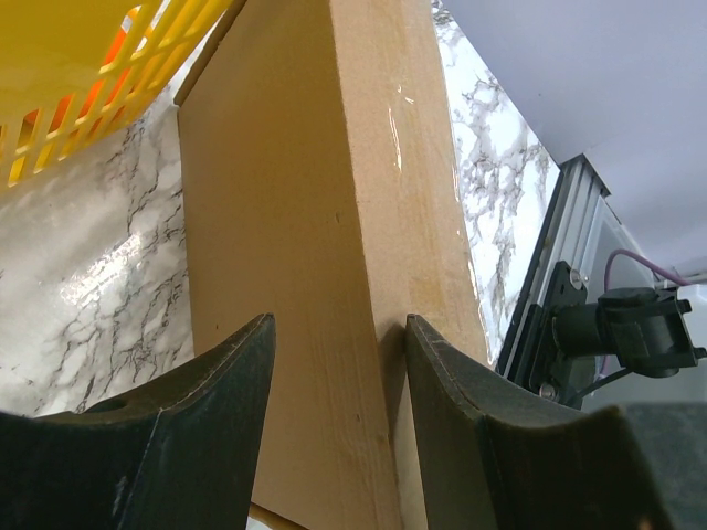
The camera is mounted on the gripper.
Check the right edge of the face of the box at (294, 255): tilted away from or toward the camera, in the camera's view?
Toward
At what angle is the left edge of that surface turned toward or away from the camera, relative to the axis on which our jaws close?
51° away
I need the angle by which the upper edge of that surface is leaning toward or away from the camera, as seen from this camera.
2° away
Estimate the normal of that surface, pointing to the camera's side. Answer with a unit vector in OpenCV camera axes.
x=-0.78, y=-0.01, z=-0.62
